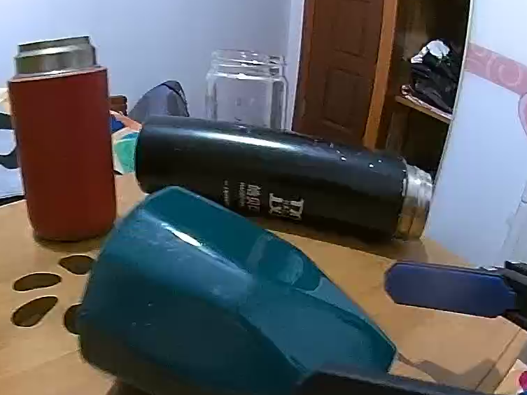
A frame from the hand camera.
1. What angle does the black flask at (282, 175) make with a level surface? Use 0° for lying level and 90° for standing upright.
5 degrees.
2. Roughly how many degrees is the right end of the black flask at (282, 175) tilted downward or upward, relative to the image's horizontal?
Down by 15 degrees.
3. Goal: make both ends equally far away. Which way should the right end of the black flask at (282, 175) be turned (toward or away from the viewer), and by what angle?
Turn it away from the viewer by 4 degrees.
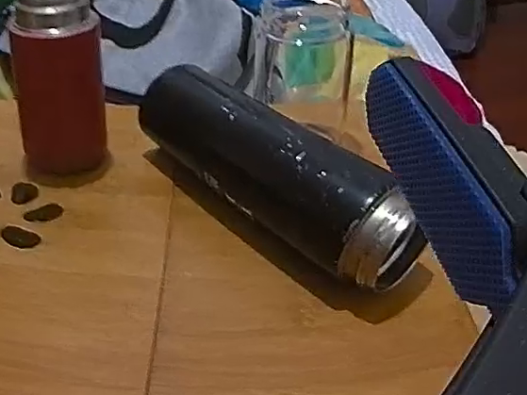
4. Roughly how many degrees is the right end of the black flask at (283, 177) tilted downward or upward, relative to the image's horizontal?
Down by 35 degrees.
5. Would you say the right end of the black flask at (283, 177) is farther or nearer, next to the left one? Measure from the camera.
Nearer.
